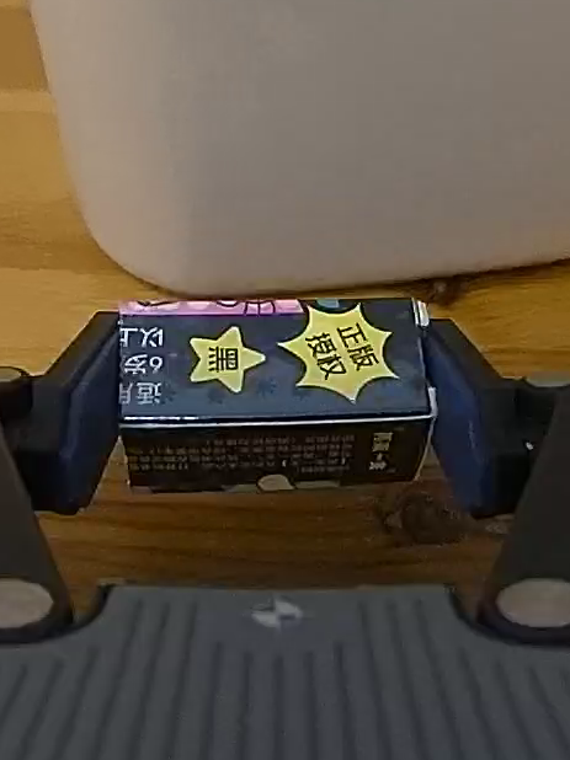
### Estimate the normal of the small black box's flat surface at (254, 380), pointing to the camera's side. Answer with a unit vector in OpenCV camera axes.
(0.02, -0.48, -0.88)

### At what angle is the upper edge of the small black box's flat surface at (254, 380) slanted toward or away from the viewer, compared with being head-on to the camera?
29 degrees away

